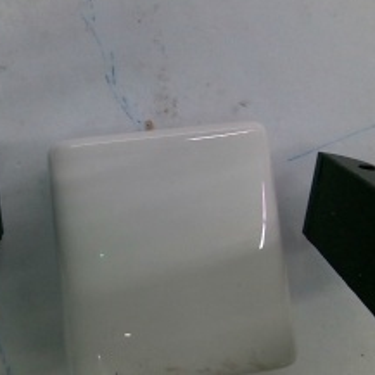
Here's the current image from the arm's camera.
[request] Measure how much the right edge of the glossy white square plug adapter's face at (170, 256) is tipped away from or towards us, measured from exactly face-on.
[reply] 8 degrees away from us
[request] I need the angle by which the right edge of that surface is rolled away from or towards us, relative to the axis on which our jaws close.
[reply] 1 degree away from us
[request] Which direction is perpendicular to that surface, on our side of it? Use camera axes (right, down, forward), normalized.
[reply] [0.19, -0.06, -0.98]
